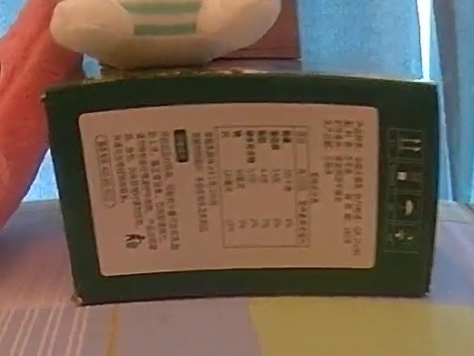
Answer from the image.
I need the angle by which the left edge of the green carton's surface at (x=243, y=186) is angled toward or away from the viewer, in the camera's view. 6° toward the viewer
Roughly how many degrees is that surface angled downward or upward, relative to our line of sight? 11° downward
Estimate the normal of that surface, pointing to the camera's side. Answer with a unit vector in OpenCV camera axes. x=0.09, y=0.18, z=-0.98
